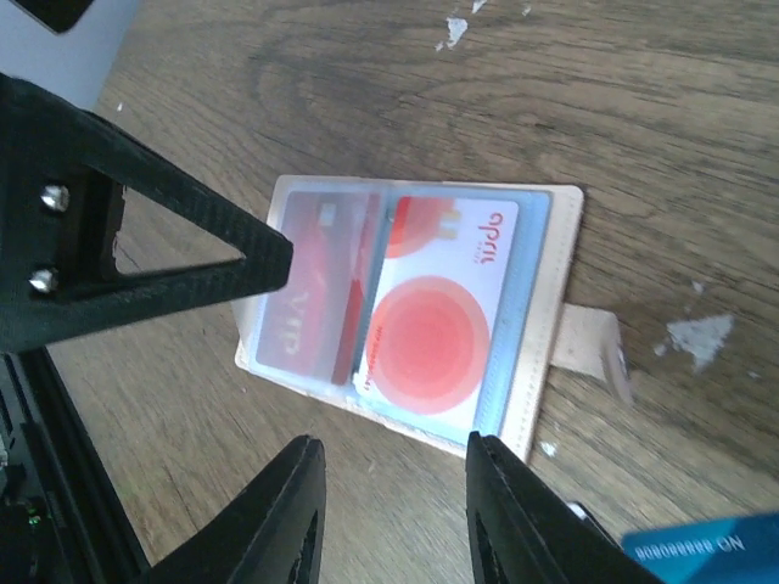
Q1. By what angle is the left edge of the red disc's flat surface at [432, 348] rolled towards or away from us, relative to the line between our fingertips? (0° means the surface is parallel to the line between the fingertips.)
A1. 32° away from us

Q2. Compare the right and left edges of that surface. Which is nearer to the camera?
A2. the right edge

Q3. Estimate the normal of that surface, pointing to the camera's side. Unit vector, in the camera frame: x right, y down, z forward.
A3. [-0.54, -0.16, -0.82]

